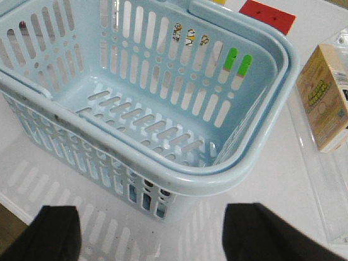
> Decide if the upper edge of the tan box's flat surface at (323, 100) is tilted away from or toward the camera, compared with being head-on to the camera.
Away.
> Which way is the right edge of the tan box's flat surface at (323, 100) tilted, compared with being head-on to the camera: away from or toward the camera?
Toward.
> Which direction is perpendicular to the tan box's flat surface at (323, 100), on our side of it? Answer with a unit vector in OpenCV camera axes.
(-0.99, -0.07, -0.16)
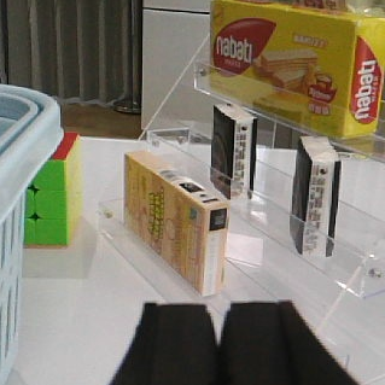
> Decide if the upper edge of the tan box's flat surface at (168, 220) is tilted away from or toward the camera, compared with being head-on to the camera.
Toward.
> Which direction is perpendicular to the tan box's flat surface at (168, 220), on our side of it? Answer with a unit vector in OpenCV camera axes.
(-0.85, 0.13, -0.50)
